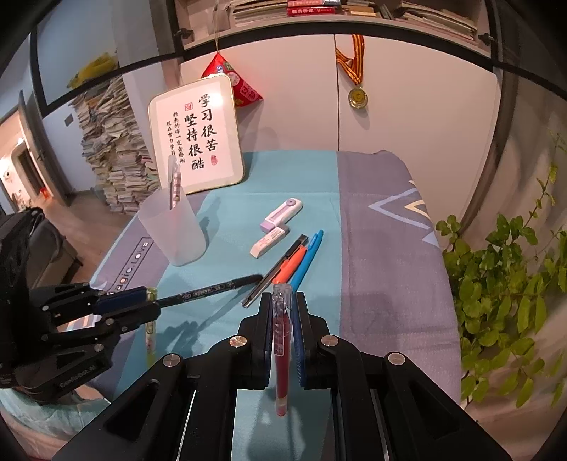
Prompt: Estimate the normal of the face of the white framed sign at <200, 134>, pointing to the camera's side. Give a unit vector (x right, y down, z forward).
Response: (0.03, 0.32, -0.95)

